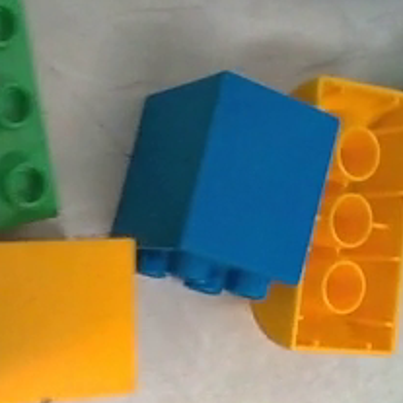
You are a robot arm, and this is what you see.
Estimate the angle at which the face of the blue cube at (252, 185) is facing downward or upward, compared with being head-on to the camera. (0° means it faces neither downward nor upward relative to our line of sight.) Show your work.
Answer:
Normal (right, down, forward): x=0.56, y=-0.05, z=-0.83
Result: 4 degrees up
